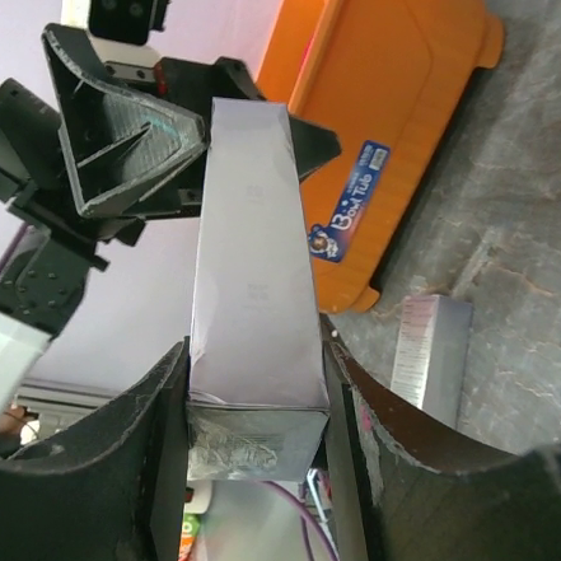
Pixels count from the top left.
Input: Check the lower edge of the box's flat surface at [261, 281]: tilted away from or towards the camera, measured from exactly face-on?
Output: Towards.
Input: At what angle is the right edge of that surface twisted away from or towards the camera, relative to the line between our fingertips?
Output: 4° away.
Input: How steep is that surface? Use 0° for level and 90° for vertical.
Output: 71°.
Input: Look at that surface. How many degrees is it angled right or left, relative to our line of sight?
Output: 5° right.
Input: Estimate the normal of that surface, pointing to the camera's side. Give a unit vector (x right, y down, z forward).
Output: (0.09, -0.72, -0.69)
